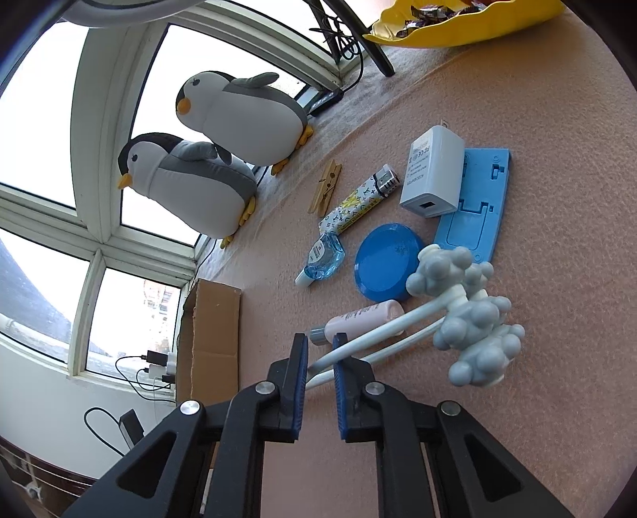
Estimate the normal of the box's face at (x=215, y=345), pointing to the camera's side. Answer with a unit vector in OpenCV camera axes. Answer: [0.68, -0.44, -0.59]
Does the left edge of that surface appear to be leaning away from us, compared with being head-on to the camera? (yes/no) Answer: No
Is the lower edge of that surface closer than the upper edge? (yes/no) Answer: Yes
